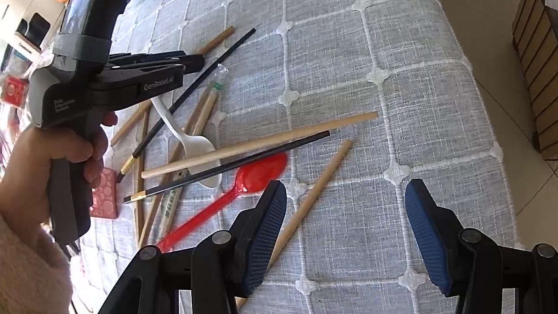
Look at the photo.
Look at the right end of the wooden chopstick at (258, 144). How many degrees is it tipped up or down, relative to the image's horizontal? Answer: 15 deg up
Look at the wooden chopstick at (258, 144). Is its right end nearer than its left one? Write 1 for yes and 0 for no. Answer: 1
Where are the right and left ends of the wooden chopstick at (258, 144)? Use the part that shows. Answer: (377, 112) and (141, 174)
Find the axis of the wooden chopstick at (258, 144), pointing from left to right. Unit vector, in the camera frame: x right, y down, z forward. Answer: [0.90, -0.22, -0.38]
